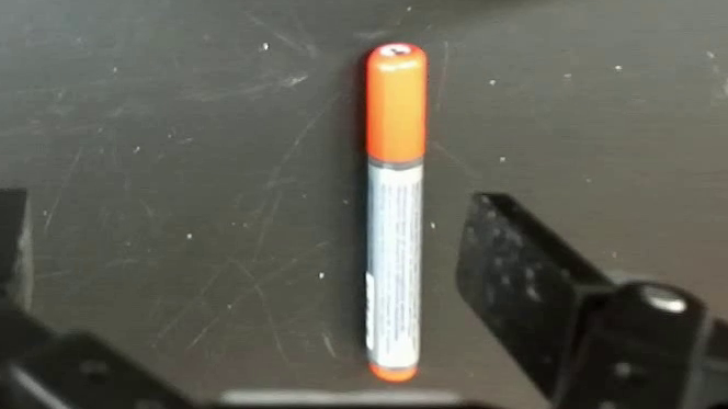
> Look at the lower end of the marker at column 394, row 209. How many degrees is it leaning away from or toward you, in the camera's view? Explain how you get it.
Ends: lower column 392, row 380; upper column 396, row 43
Axis, upper to lower (right, down, forward): (-0.01, 0.88, 0.47)
Result: Away by 30 degrees.
